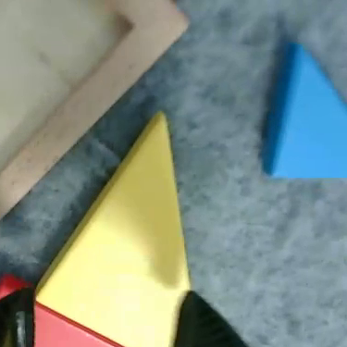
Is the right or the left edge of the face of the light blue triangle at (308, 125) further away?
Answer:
the right edge
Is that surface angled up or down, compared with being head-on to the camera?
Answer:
down
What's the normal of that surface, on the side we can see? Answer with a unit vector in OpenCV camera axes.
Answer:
x=0.22, y=0.31, z=-0.93
